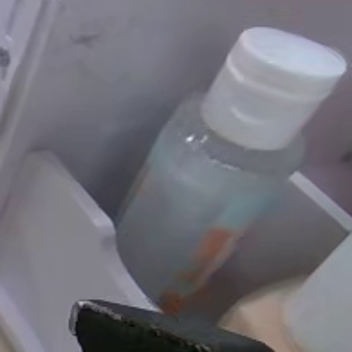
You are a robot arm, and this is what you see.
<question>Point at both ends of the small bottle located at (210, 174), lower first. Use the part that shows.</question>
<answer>(133, 294) and (297, 36)</answer>
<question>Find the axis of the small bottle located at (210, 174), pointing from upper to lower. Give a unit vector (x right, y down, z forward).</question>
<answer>x=-0.39, y=0.78, z=0.49</answer>
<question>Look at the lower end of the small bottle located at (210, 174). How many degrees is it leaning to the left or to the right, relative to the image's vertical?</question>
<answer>32° to the left</answer>
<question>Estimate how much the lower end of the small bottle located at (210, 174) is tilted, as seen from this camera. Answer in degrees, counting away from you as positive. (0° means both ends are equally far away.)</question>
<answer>29</answer>
